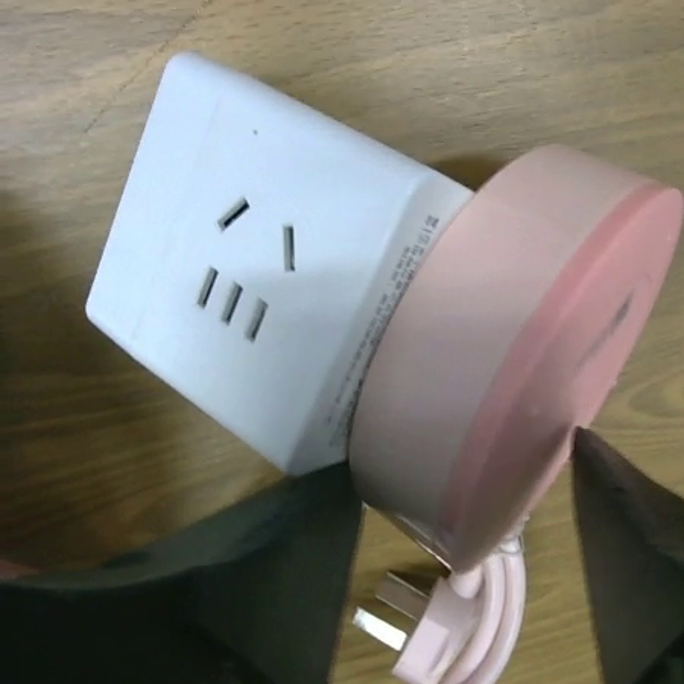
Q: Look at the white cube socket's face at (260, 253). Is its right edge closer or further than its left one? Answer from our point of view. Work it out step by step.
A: Normal (right, down, forward): x=-0.53, y=0.04, z=-0.85
Result: closer
